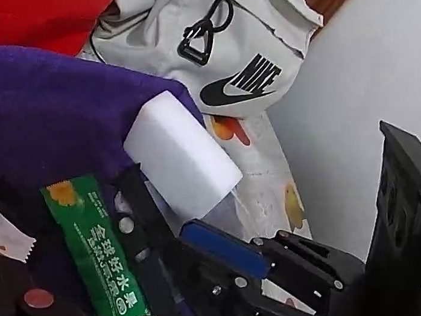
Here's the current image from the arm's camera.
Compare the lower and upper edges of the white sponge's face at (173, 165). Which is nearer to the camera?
The upper edge.
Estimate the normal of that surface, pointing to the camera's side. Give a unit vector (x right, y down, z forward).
[-0.40, 0.43, -0.81]
